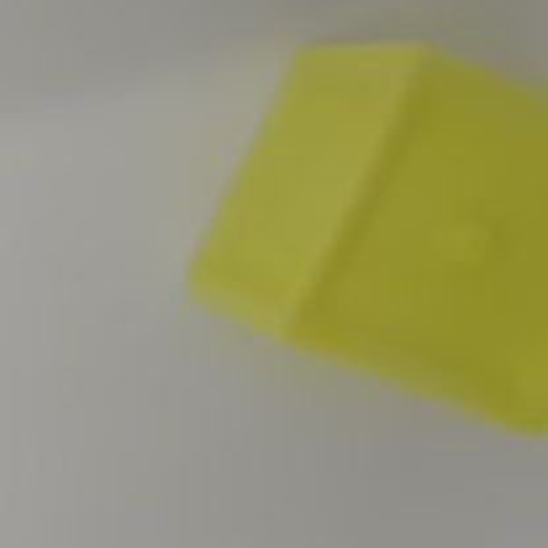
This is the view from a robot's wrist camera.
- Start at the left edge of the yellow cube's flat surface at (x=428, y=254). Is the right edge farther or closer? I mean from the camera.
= Farther.
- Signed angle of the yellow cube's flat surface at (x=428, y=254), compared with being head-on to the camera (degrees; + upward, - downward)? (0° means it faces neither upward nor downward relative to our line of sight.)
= -10
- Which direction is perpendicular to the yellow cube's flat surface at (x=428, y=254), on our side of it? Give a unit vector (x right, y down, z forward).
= [0.39, 0.16, -0.91]
